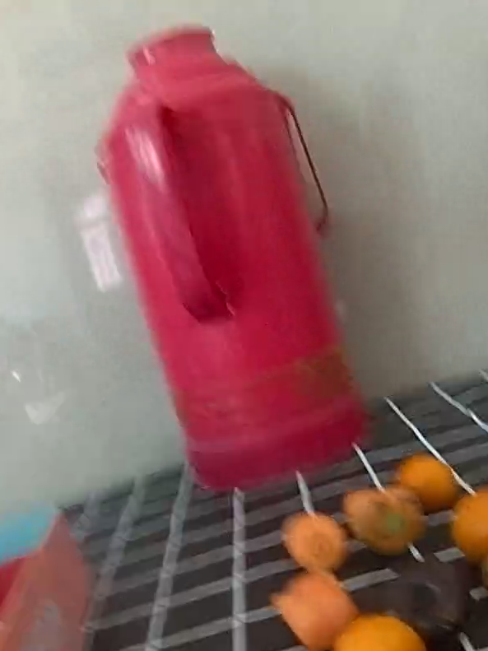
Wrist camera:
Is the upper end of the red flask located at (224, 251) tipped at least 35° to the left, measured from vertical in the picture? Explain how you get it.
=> Ends: upper (175, 31); lower (283, 476)
Result: No
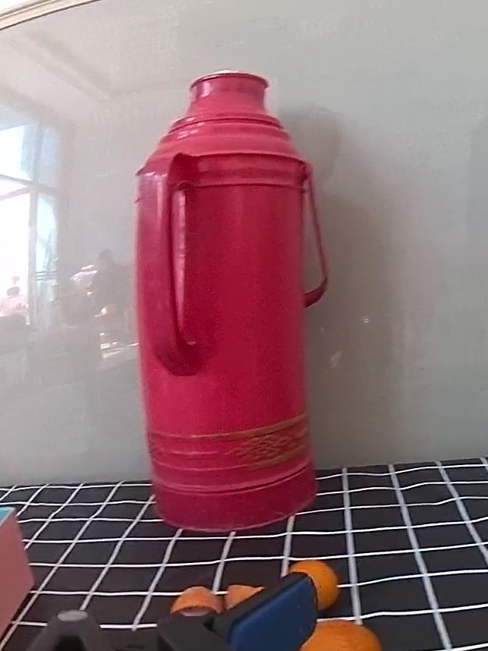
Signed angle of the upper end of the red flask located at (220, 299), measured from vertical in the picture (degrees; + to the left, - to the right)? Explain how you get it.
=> Ends: upper (235, 72); lower (237, 529)
Result: 0
